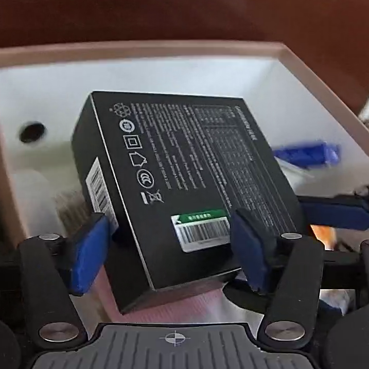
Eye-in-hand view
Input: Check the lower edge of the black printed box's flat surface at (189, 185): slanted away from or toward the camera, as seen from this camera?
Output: Toward
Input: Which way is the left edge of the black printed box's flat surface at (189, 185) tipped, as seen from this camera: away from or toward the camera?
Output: Toward
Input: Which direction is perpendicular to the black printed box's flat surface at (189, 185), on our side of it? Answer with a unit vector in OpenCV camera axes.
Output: [0.42, -0.47, -0.78]
